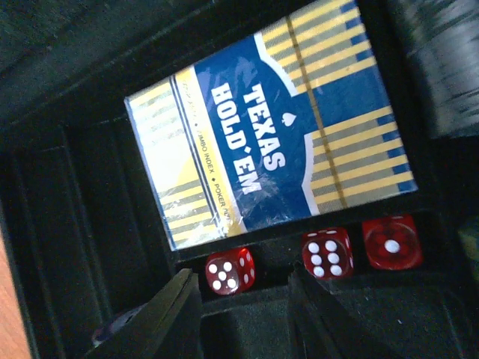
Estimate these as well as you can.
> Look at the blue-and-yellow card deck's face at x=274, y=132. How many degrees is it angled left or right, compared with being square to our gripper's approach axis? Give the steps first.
Normal (right, down, forward): (-0.35, 0.12, -0.93)
Fingers: (0.02, -0.43, 0.90)
Result: 20° left.
